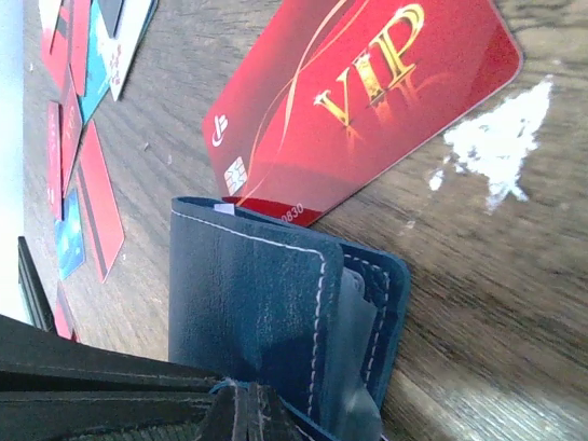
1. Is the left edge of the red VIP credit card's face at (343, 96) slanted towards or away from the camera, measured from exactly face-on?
Away.
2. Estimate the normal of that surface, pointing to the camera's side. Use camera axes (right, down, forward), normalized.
(-0.75, 0.02, -0.66)
